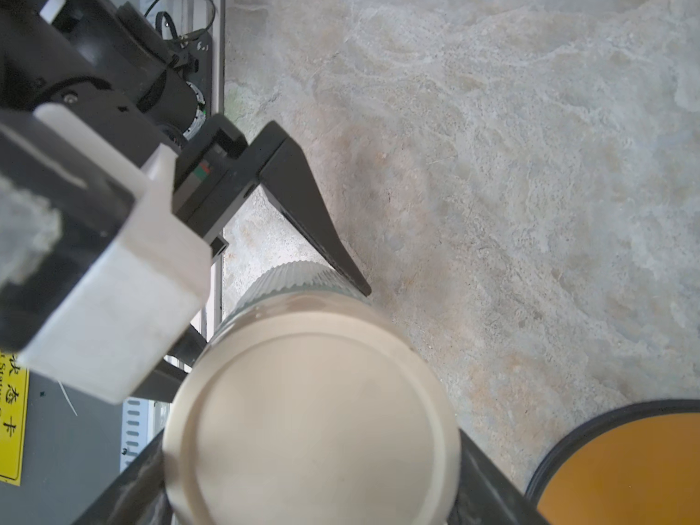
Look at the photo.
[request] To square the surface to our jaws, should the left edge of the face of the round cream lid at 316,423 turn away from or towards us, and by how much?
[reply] 0°.
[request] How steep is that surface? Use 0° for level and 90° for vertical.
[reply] 23°.
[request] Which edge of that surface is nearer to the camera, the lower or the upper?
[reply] The upper edge.
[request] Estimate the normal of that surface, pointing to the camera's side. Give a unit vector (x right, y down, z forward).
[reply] x=0.12, y=0.14, z=-0.98
